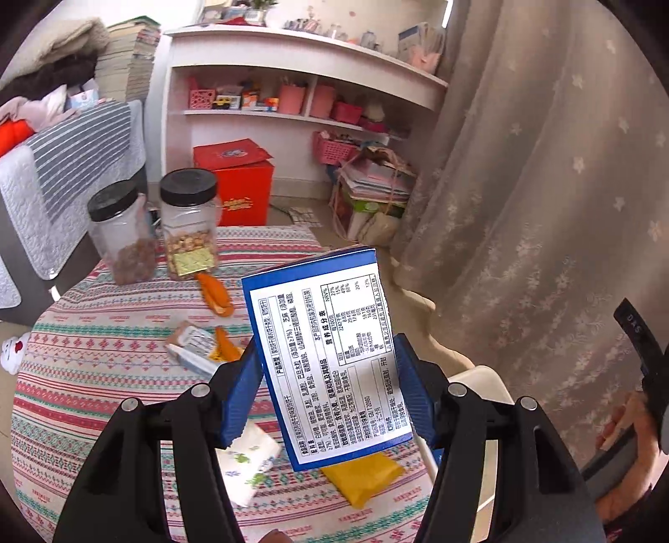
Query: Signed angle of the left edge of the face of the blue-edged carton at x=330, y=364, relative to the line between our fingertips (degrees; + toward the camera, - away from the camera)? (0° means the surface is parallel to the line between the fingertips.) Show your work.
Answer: Normal (right, down, forward): x=0.15, y=-0.15, z=-0.98
Line between the fingertips: x=1.00, y=0.01, z=0.03
Result: 7
